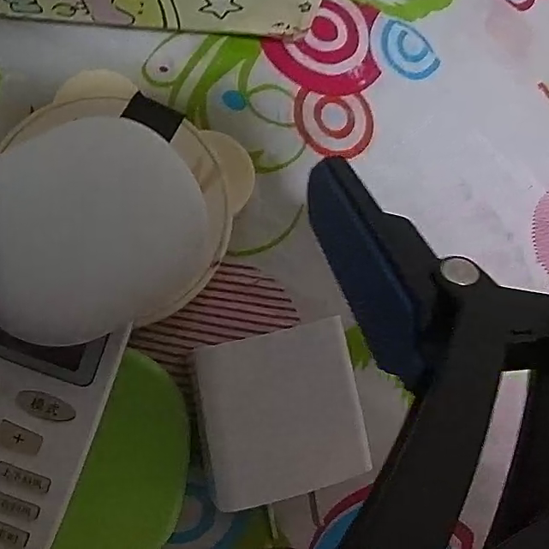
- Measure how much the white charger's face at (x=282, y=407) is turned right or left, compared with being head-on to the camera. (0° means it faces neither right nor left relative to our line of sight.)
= right by 14°
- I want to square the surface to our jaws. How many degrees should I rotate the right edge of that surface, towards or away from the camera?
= turn it away from the camera by 1°
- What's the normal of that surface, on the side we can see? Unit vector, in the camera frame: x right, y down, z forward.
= (0.22, -0.19, -0.96)
